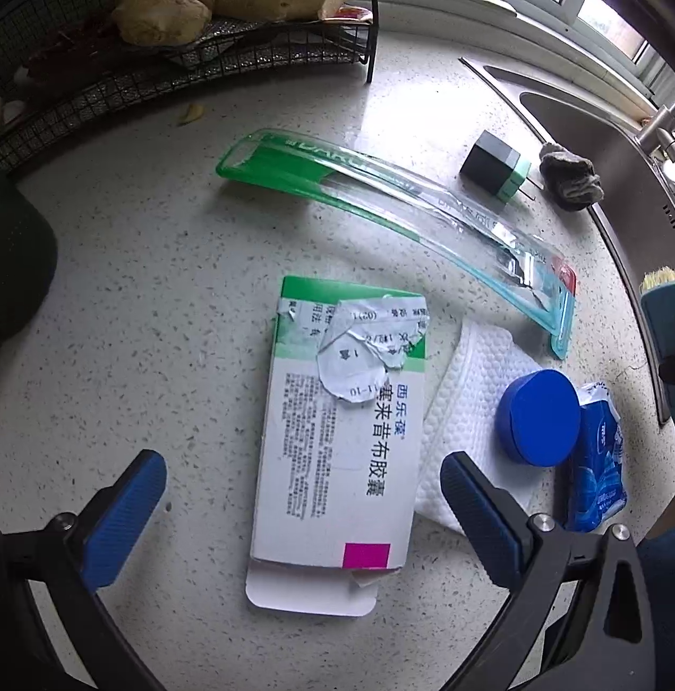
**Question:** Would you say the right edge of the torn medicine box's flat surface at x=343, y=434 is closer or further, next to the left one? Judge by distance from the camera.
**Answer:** Further

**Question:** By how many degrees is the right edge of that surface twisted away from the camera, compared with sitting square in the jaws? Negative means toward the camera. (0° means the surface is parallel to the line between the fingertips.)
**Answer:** 1

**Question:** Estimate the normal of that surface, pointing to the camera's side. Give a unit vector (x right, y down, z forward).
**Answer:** x=0.15, y=-0.25, z=-0.96

